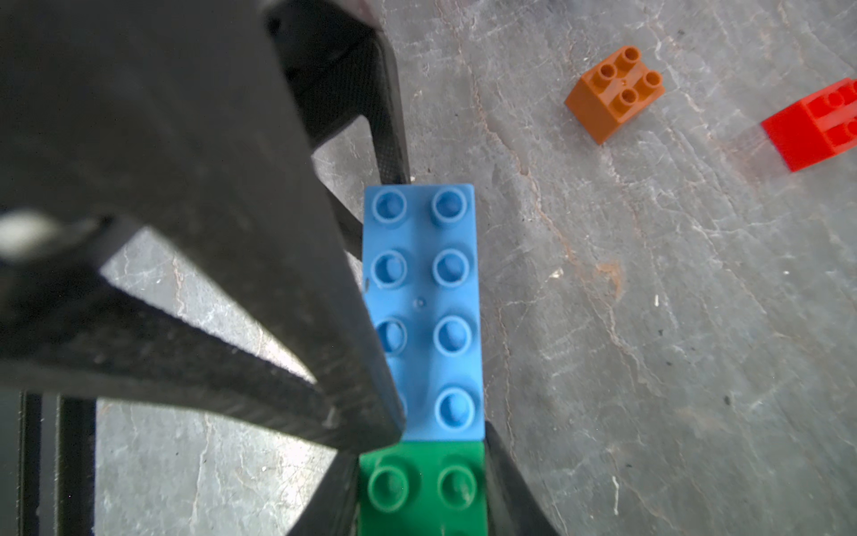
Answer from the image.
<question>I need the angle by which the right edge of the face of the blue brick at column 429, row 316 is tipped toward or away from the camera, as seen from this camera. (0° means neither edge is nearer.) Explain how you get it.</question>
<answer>Normal (right, down, forward): x=-0.01, y=-0.20, z=-0.98
Result: 0 degrees.</answer>
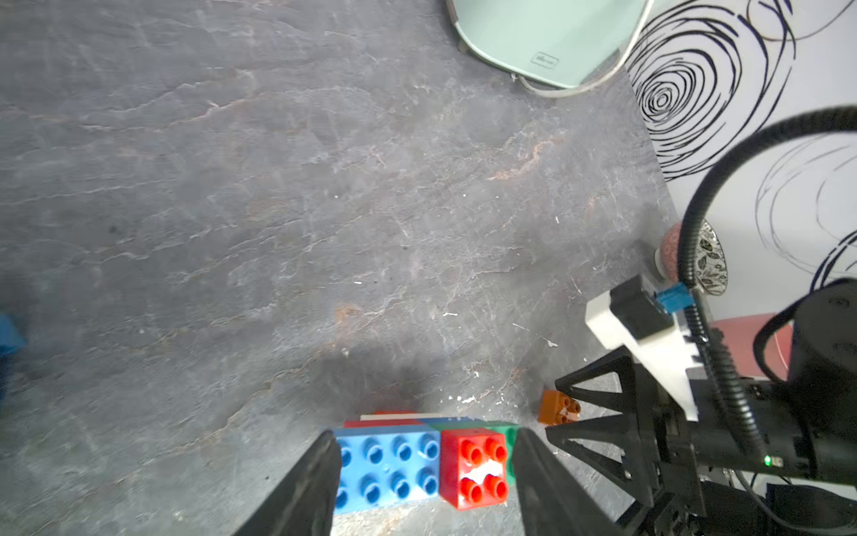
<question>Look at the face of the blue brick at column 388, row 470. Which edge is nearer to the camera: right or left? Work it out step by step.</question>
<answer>Normal (right, down, forward): x=0.46, y=-0.27, z=-0.84
Result: The left edge.</answer>
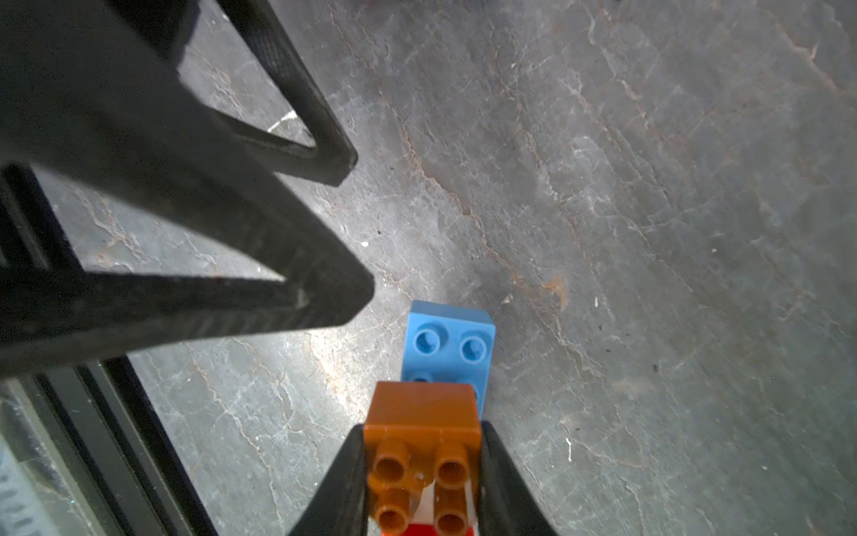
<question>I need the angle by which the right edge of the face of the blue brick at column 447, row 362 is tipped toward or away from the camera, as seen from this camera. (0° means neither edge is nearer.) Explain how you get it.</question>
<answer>Normal (right, down, forward): x=0.02, y=0.05, z=-1.00
Result: Away from the camera by 5 degrees.</answer>
